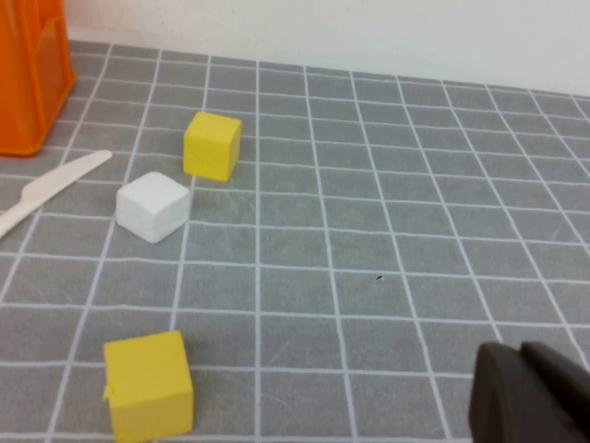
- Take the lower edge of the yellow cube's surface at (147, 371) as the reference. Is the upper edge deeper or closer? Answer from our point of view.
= deeper
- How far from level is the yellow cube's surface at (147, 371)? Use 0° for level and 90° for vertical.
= 1 degree
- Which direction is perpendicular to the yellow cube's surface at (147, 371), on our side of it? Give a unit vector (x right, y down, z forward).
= [0.14, -0.75, -0.64]
